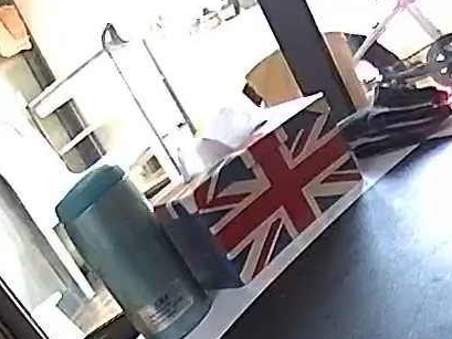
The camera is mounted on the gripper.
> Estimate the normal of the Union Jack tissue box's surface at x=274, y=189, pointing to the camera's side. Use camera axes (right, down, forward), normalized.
(0.49, -0.11, -0.86)
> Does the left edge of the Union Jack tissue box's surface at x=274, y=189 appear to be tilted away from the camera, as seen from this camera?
no
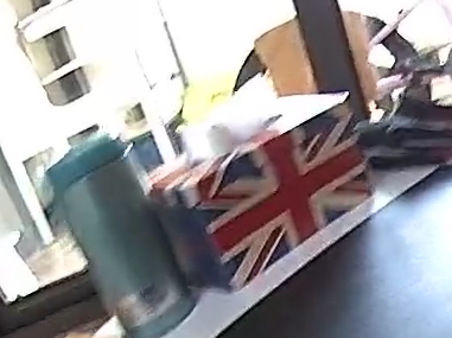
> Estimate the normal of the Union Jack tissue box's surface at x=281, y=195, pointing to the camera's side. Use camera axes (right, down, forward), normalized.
(0.53, 0.02, -0.85)
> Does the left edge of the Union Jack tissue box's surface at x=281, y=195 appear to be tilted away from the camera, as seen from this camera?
no
